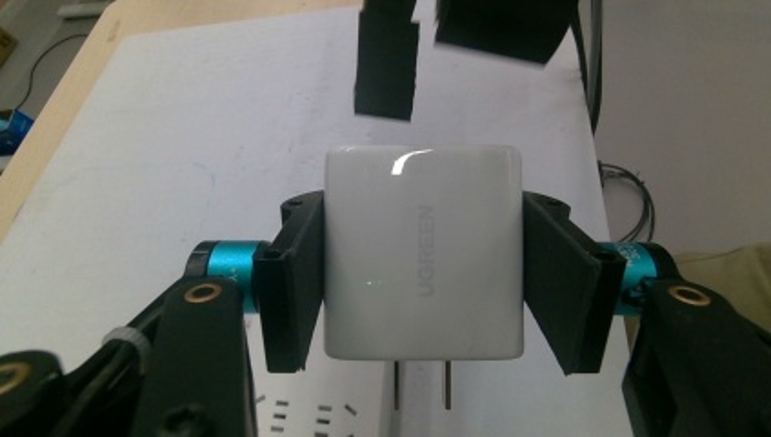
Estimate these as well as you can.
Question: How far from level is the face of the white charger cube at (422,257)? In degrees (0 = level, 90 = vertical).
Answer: 26 deg.

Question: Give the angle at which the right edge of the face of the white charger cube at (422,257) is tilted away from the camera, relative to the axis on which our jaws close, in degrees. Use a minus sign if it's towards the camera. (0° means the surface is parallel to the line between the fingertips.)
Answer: -2

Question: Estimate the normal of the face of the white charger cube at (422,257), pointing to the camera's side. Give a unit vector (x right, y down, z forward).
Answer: x=-0.03, y=-0.05, z=-1.00

